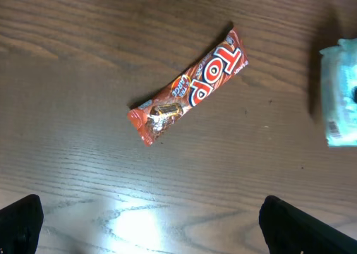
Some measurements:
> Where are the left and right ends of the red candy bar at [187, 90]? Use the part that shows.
[135, 131] and [247, 45]
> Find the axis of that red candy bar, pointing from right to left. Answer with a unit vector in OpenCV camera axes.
(-0.79, 0.61, -0.08)
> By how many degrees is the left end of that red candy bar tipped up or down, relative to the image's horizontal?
down by 38°
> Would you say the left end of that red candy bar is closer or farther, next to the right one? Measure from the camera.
closer
